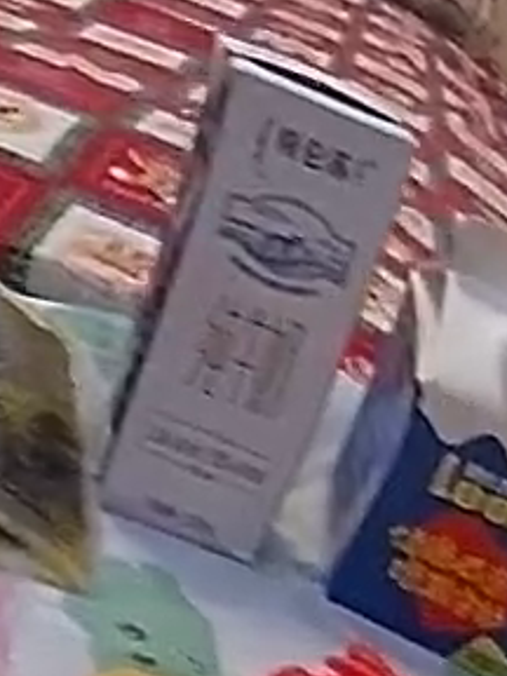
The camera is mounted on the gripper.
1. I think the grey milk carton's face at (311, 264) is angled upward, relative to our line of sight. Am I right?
no
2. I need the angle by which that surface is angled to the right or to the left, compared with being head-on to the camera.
9 deg right
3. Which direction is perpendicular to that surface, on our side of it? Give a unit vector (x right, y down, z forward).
x=0.10, y=0.39, z=-0.91
